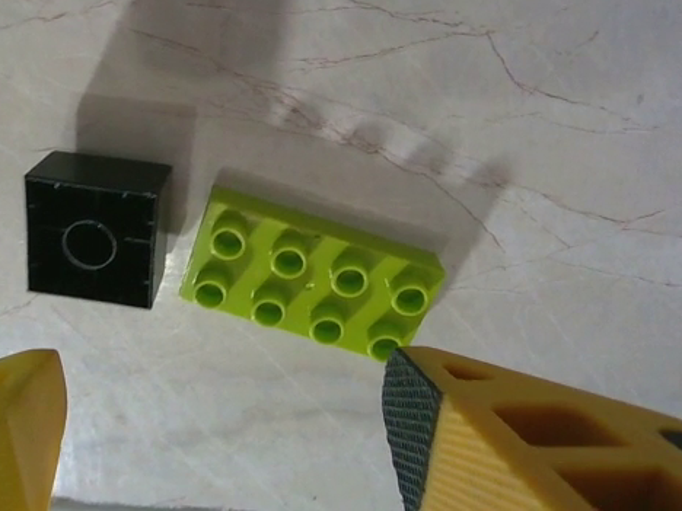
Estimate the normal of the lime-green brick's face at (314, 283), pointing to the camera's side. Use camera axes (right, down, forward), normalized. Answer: x=0.09, y=0.47, z=-0.88
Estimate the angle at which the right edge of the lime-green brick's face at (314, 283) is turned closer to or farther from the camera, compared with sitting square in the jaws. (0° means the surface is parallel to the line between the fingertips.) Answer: 5° closer to the camera
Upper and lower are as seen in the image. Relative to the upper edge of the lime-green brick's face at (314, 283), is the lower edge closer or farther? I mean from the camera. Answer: farther
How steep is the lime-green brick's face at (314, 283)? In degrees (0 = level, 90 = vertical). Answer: 1°
